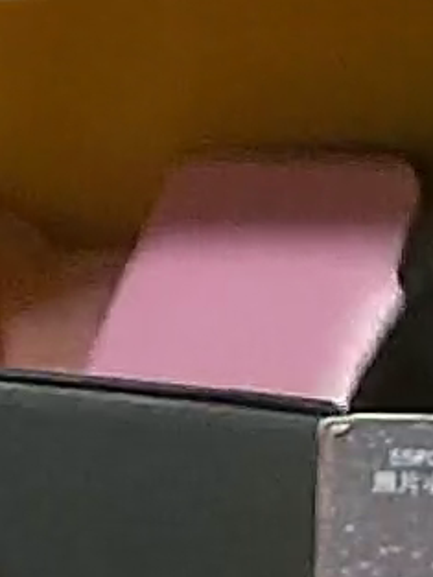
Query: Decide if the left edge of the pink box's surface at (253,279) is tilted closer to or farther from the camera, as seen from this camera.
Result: Farther.
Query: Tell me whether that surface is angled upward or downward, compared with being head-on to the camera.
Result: Up.
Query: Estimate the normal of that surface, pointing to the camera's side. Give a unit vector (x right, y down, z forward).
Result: x=-0.50, y=-0.54, z=-0.68
